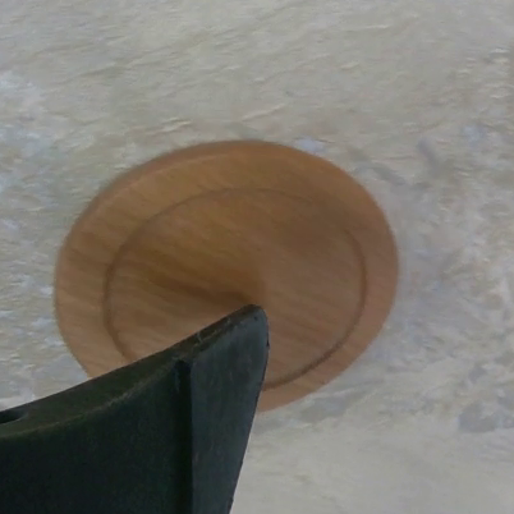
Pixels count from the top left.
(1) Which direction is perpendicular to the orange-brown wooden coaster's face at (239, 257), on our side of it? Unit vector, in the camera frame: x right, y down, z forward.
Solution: [0.13, 0.48, -0.87]
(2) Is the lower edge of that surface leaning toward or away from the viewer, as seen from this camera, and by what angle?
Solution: Away from the viewer by 29 degrees
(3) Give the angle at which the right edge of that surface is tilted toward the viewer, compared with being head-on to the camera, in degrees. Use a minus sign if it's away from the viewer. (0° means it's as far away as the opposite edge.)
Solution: -7
